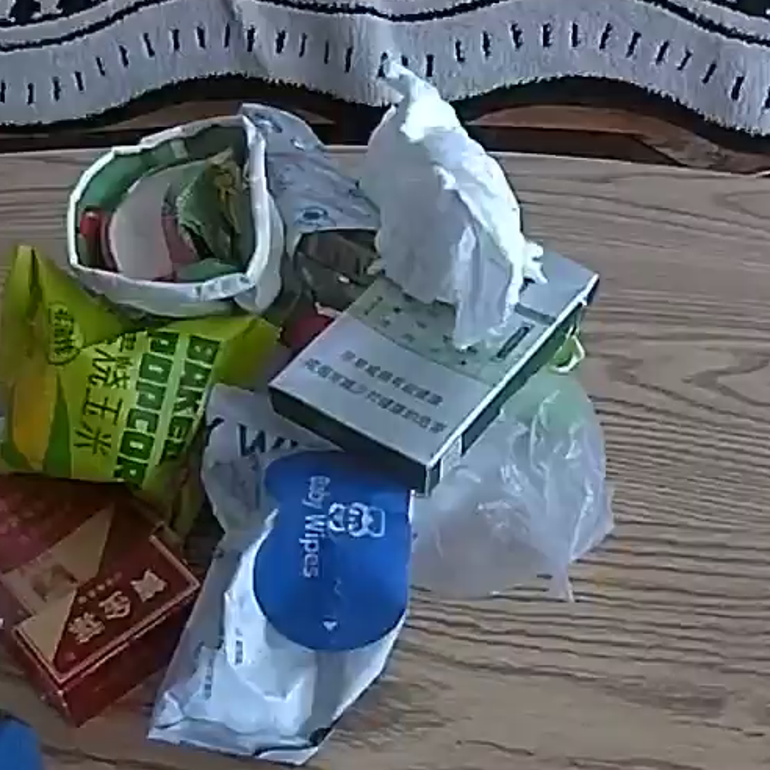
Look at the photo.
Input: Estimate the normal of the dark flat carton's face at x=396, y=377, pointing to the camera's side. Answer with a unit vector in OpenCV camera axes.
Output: x=-0.03, y=-0.69, z=-0.73
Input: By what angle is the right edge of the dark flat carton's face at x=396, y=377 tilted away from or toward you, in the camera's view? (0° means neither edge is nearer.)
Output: toward by 2 degrees
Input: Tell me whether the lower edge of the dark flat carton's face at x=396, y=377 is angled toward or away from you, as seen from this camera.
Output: toward
